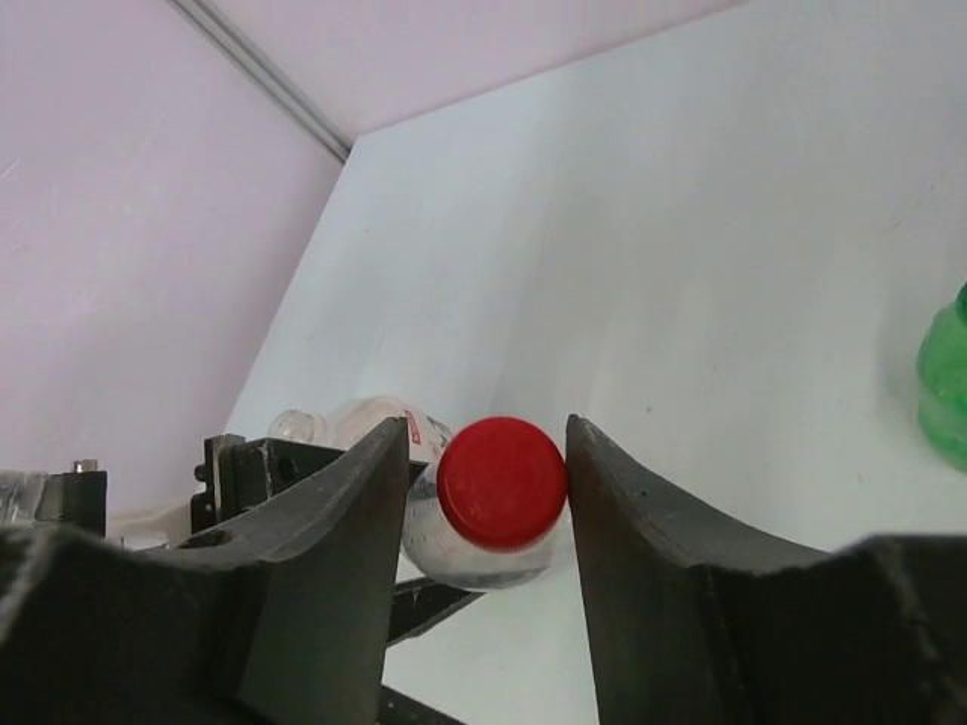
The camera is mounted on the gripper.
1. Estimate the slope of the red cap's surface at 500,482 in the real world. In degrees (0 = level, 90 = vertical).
34 degrees
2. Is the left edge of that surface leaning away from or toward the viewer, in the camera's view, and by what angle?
0 degrees
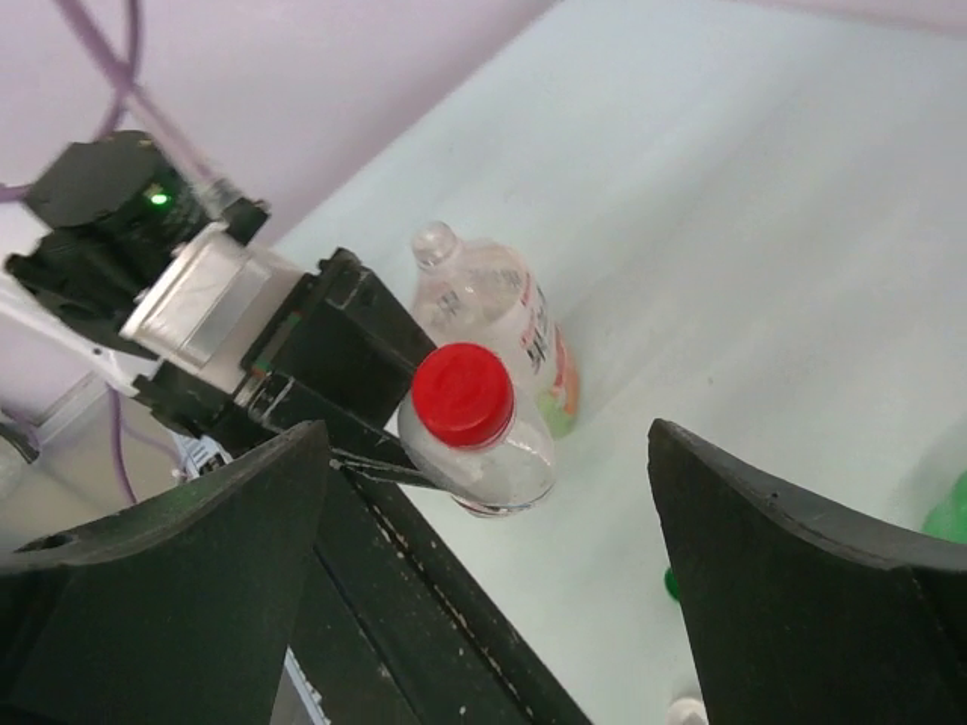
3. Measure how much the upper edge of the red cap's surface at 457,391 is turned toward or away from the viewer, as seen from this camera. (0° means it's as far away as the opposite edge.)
19 degrees away from the viewer
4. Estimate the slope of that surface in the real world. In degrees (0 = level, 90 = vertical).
15 degrees
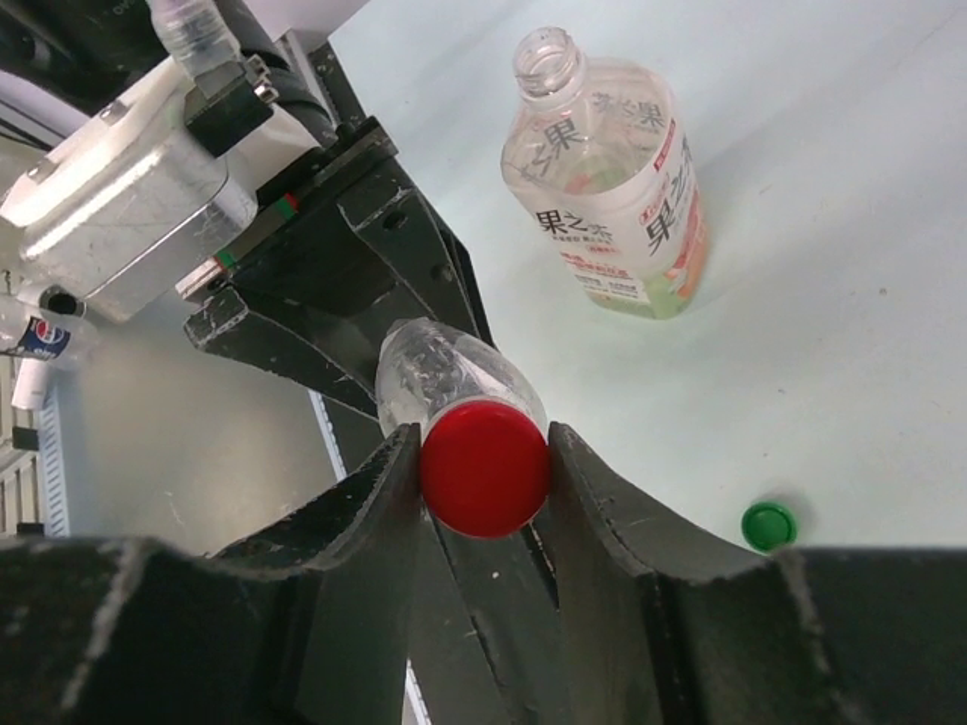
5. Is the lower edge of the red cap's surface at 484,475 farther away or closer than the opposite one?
Farther away
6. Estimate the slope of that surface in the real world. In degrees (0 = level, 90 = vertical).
37 degrees
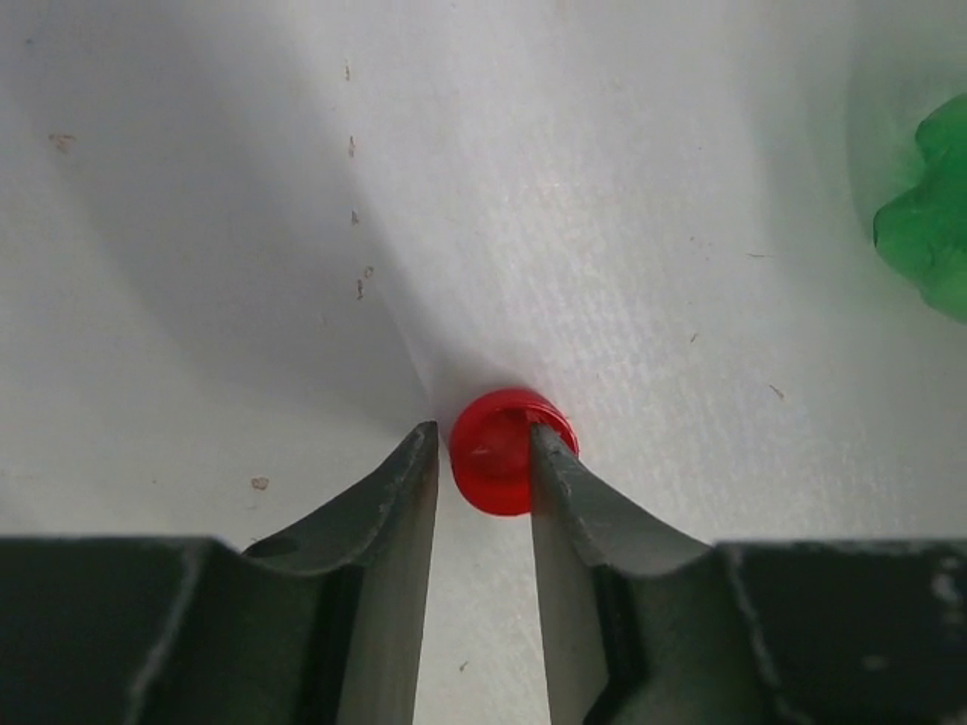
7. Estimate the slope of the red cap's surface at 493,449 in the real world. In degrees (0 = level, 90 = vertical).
4 degrees
